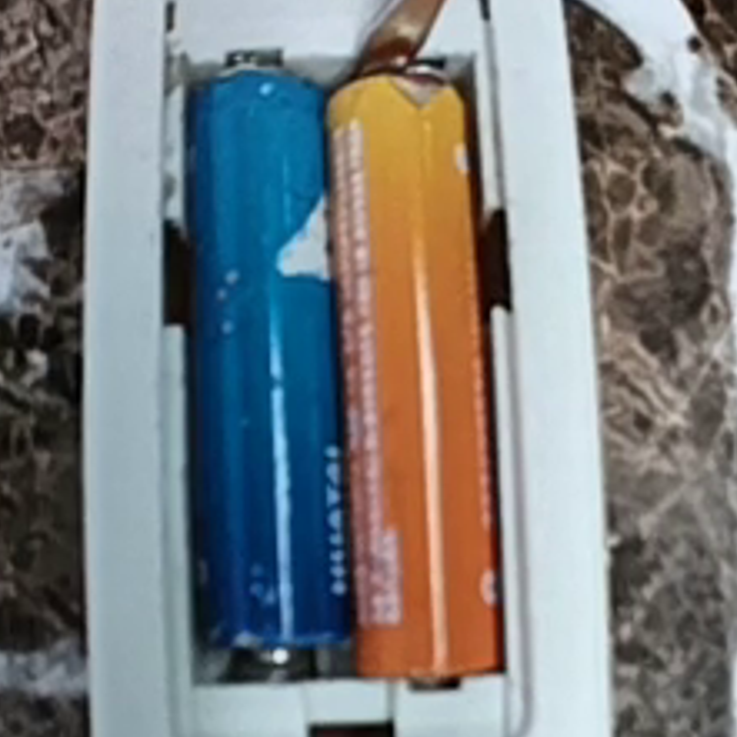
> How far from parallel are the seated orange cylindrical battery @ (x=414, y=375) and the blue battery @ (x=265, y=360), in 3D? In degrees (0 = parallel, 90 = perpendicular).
1 deg
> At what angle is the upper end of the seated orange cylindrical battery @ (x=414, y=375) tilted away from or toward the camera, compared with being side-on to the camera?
away from the camera by 13 deg
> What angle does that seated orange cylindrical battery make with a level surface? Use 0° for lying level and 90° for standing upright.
0 deg
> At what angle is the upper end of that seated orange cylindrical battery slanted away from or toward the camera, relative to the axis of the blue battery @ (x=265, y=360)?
0 deg
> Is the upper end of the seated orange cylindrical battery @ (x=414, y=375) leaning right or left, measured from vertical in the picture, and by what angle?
left by 3 deg
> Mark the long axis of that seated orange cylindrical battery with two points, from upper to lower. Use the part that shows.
(x=396, y=72) and (x=429, y=679)
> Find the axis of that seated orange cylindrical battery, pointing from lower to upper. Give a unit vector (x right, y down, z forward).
(-0.05, -0.97, 0.22)
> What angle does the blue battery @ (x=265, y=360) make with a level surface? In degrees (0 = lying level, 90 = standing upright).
1 deg
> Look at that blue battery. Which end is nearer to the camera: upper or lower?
the lower end
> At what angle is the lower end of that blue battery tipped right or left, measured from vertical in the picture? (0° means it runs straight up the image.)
right by 1 deg
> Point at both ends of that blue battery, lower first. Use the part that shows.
(x=271, y=652) and (x=262, y=67)
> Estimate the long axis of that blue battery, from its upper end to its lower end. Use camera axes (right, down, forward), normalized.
(0.03, 0.97, -0.22)
